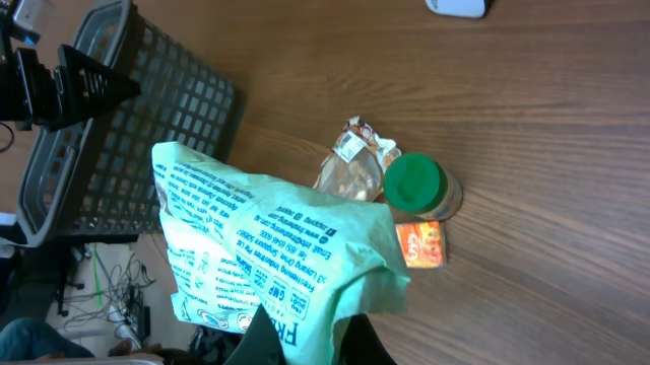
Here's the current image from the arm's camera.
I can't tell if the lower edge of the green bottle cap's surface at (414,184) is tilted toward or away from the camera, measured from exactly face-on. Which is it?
toward

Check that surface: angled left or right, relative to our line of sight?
left

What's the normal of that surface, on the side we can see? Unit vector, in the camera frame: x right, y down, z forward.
[-0.59, -0.21, -0.78]

